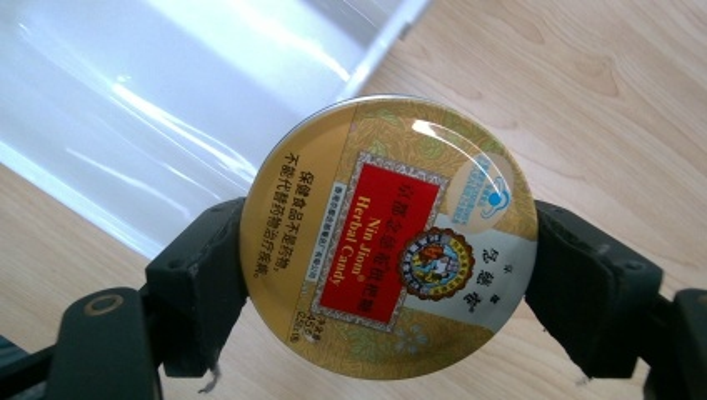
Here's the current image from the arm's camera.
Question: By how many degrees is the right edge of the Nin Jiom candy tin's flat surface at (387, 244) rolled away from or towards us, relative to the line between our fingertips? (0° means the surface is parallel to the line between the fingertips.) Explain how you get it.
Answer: Normal (right, down, forward): x=0.00, y=0.20, z=-0.98
Line between the fingertips: x=1.00, y=0.01, z=0.01
Result: 0°

